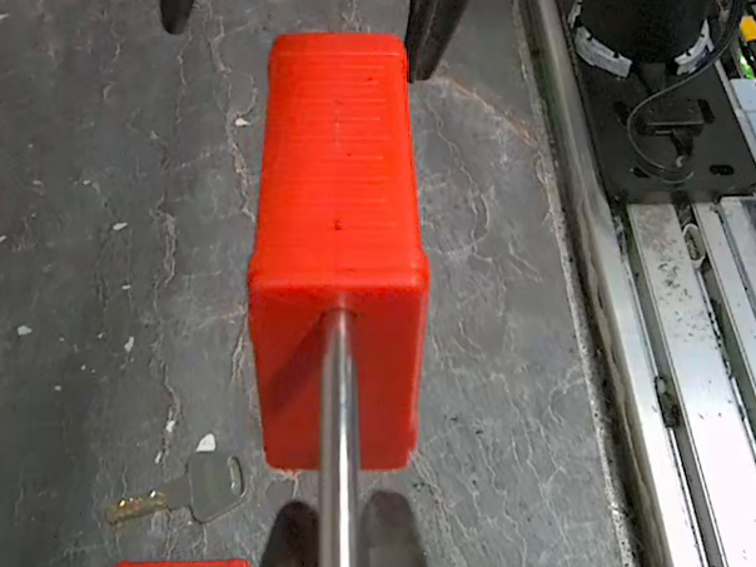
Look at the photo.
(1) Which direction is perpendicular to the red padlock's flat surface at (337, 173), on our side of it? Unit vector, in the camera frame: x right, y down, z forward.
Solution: x=0.02, y=-0.65, z=-0.76
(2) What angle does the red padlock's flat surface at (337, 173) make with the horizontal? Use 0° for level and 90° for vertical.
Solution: 8 degrees.
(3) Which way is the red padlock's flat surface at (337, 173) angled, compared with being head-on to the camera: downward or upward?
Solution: Up.
